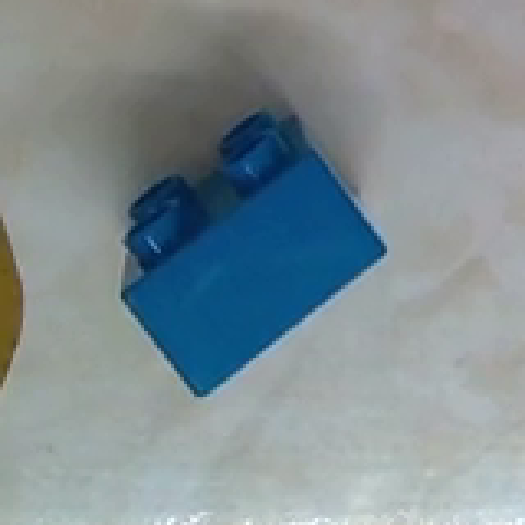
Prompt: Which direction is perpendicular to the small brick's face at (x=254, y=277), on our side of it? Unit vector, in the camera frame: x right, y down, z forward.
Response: (0.05, 0.26, -0.97)

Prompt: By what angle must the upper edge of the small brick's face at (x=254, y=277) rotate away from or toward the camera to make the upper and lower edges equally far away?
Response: turn it 15° away from the camera

